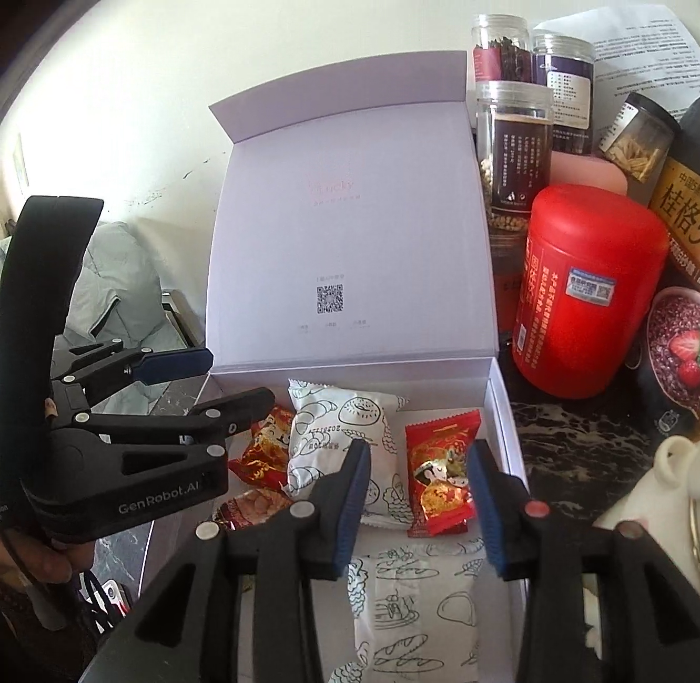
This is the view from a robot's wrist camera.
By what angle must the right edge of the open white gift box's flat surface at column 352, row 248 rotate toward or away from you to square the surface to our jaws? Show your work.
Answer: Normal (right, down, forward): [-0.26, -0.08, -0.96]
Line between the fingertips: [0.98, 0.00, -0.20]
Result: Turn it 3 degrees away from me
